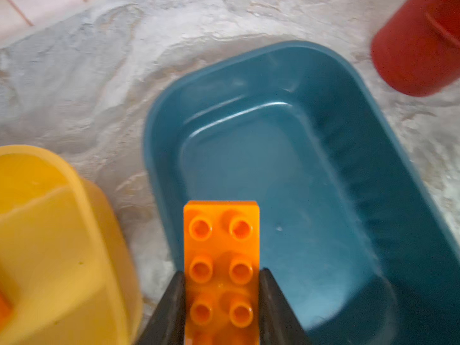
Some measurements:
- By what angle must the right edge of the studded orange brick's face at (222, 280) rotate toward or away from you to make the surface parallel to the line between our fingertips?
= turn it away from me by 5 degrees
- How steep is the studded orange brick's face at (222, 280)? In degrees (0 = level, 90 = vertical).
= 10 degrees
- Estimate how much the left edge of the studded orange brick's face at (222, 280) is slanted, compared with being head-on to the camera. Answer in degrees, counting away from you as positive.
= 5
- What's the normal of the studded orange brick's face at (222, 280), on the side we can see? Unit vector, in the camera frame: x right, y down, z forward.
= [-0.04, -0.08, -1.00]
